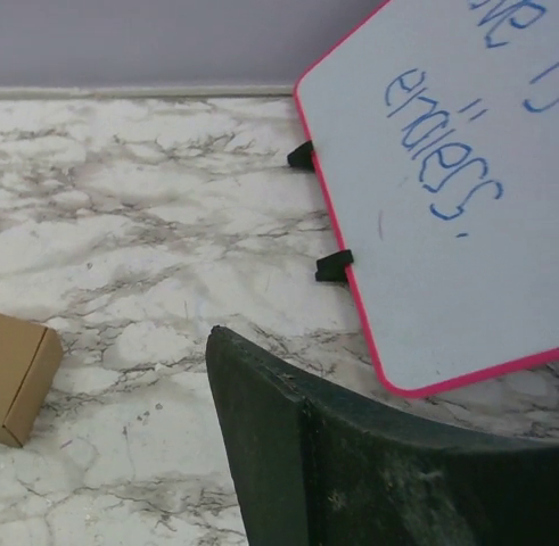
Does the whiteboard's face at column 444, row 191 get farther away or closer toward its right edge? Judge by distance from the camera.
closer

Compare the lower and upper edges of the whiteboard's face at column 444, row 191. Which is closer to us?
lower

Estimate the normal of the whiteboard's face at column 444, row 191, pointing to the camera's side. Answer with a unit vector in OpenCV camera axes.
(-0.64, -0.37, -0.68)

